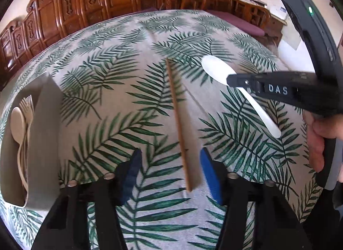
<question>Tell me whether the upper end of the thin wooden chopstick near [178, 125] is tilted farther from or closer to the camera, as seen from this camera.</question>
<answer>Farther.</answer>
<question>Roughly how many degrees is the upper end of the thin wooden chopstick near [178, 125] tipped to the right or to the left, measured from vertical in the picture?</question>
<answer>9° left.</answer>
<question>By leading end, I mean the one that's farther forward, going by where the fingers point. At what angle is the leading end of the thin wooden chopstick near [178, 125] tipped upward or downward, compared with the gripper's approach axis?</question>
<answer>43° up.</answer>
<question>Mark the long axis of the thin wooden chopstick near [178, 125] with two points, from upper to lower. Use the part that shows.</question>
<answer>[167, 58] and [189, 191]</answer>
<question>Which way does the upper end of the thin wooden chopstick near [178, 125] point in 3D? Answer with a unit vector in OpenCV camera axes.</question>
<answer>[-0.11, -0.87, 0.47]</answer>
